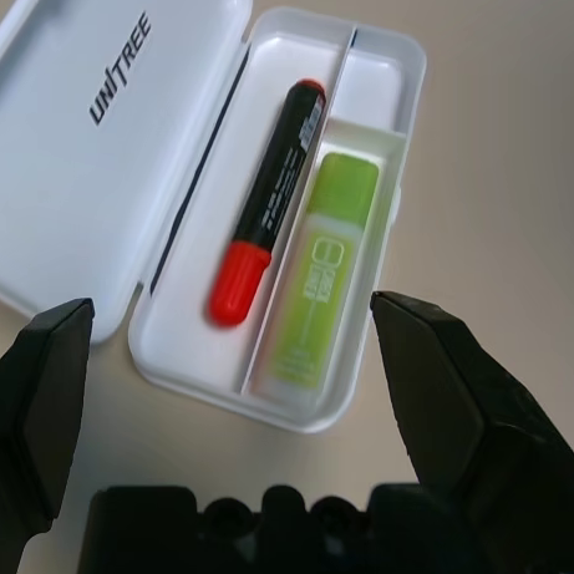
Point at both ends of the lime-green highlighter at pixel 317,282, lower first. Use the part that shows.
281,402 and 354,156
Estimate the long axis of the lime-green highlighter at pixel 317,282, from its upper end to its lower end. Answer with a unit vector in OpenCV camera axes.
[-0.27, 0.88, -0.40]
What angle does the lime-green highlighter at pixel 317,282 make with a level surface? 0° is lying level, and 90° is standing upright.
2 degrees
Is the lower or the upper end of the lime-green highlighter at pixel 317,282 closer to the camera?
the lower end
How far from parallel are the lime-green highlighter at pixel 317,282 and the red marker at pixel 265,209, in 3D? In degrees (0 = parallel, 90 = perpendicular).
0 degrees
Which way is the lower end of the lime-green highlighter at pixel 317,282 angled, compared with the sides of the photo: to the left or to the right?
left
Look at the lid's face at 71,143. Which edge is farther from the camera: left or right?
the right edge
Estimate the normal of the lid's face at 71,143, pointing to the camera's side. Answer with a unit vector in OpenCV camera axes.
[0.92, 0.08, -0.39]
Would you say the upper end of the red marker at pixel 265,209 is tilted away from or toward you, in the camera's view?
away
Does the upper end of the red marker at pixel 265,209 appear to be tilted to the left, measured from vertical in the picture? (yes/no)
no
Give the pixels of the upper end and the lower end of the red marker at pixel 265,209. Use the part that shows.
311,80 and 222,326
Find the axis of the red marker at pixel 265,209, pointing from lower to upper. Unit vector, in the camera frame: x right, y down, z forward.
[0.28, -0.87, 0.40]
